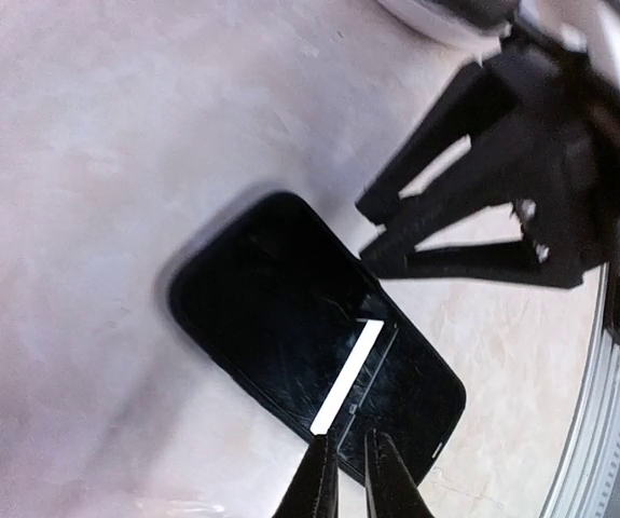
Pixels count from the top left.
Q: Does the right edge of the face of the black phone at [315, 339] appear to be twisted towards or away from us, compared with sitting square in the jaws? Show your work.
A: Normal (right, down, forward): [0.41, -0.21, -0.89]
Line between the fingertips: [0.99, -0.02, -0.10]
Result: Away
